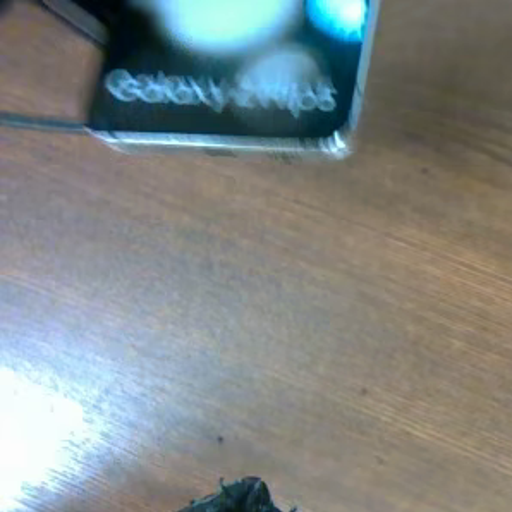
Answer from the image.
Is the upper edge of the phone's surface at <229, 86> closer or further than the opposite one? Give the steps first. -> Normal (right, down, forward): x=-0.43, y=-0.29, z=-0.86
Result: further
